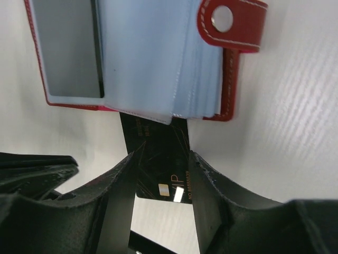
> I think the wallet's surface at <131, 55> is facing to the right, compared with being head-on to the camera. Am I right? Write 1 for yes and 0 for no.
0
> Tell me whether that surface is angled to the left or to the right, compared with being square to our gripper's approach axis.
To the left.
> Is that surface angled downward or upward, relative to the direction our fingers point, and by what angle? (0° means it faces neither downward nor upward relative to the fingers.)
33° upward.
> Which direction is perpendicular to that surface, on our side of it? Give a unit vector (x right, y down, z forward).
[-0.34, 0.26, -0.90]
